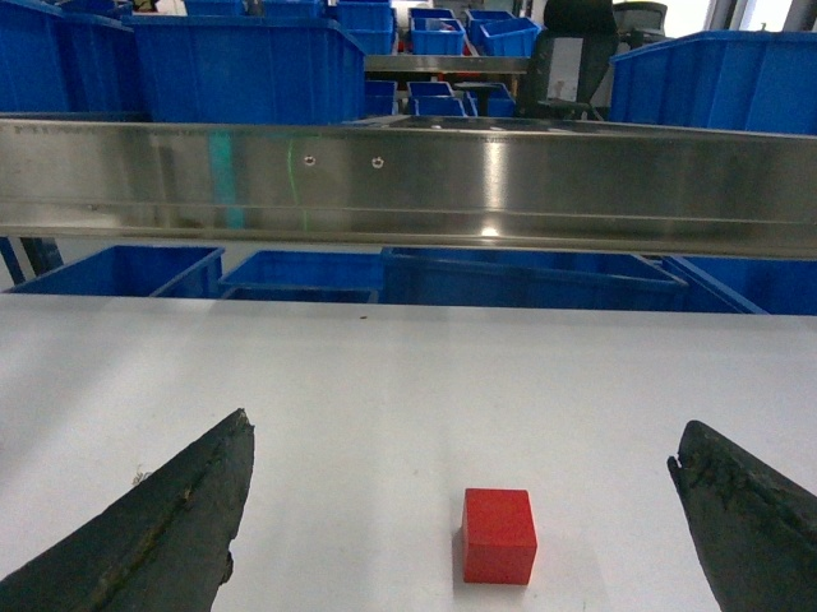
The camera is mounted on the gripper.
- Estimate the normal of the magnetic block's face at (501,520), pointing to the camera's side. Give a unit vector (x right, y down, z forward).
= [-0.04, -0.88, -0.47]
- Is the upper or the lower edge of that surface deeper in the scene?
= The upper edge.
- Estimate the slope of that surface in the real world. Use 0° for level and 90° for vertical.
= 3 deg.
